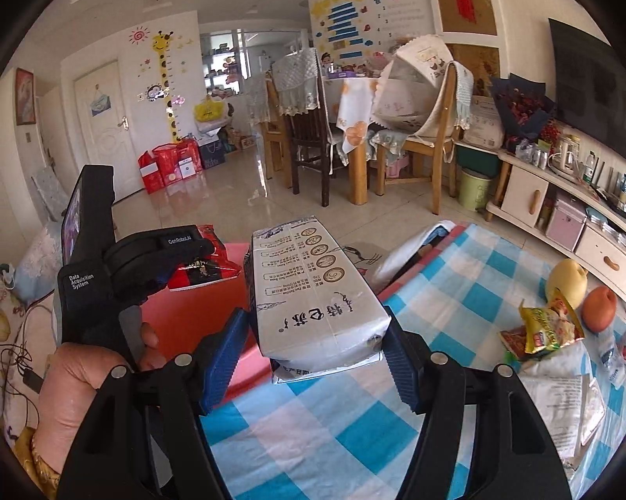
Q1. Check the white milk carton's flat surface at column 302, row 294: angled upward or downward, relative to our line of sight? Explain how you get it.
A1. Normal (right, down, forward): x=-0.18, y=-0.72, z=-0.67
Result: Upward.

